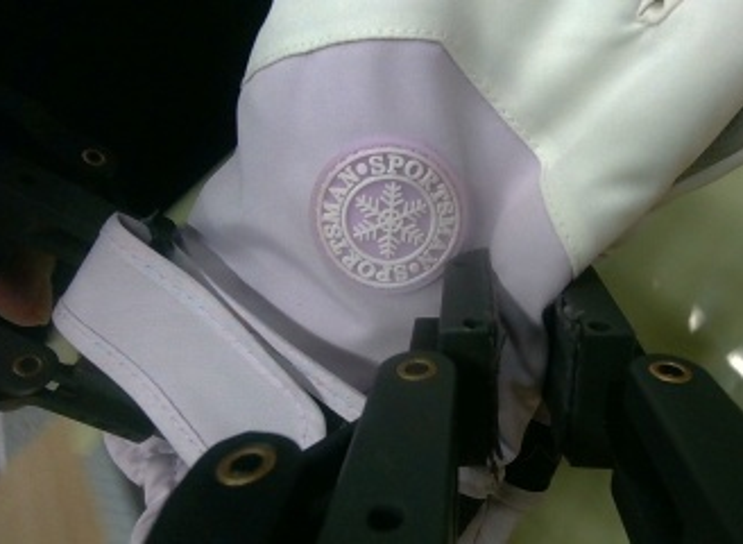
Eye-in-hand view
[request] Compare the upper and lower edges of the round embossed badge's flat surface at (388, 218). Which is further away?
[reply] the lower edge
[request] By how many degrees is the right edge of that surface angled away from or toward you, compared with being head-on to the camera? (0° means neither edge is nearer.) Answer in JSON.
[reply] {"direction": "toward", "degrees": 9}
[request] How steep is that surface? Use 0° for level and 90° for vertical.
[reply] 47 deg
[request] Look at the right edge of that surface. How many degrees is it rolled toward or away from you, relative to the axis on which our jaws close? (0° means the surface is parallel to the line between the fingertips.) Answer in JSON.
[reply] {"direction": "toward", "degrees": 1}
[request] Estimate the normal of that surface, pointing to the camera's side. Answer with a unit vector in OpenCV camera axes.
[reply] x=-0.19, y=0.28, z=-0.94
